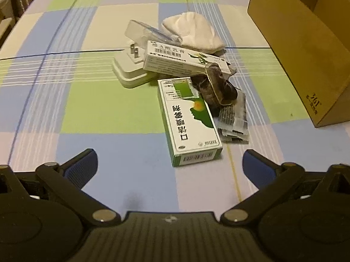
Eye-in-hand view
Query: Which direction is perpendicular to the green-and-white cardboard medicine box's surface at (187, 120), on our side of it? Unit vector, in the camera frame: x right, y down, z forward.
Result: (0.07, -0.53, -0.85)
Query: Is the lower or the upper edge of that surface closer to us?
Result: Lower
